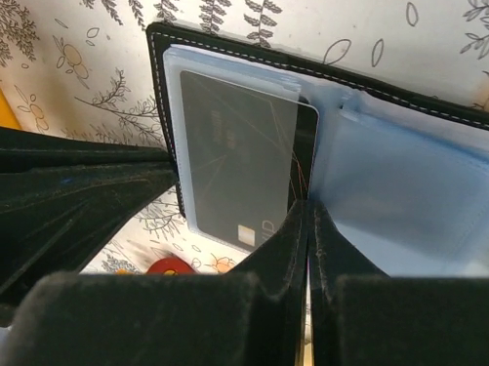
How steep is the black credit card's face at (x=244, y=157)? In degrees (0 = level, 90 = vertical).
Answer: 2°
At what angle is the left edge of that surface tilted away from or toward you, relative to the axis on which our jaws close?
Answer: Away from me by 23°
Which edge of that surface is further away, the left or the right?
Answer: The left edge
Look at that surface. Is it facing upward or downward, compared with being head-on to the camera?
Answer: Downward
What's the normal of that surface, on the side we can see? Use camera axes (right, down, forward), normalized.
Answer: x=-0.52, y=0.55, z=-0.66
